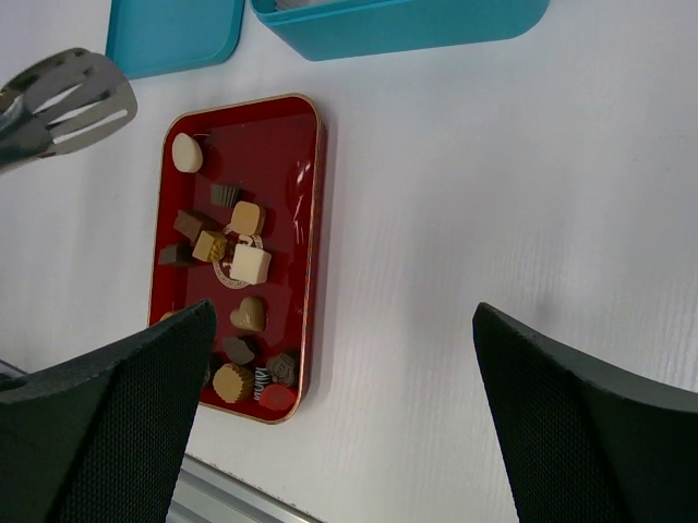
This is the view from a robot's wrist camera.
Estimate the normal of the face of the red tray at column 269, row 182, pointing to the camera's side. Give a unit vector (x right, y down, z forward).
x=-0.49, y=-0.07, z=-0.87

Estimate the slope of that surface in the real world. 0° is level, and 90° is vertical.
0 deg

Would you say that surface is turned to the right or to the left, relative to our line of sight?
to the left

